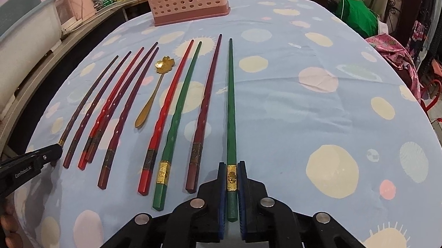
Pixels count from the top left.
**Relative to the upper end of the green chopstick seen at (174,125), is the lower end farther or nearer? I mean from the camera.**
nearer

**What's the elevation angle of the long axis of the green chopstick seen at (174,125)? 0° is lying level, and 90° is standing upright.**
1 deg

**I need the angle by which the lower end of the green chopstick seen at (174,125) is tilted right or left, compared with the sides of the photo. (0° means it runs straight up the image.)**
left by 14 deg

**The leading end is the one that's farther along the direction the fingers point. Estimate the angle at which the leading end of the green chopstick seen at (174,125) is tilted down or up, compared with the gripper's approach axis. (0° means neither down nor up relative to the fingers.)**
up by 38 deg

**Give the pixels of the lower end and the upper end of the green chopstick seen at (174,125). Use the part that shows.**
(157,210) and (201,41)

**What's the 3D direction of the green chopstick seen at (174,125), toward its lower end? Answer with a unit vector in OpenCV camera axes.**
(-0.06, 0.79, -0.61)

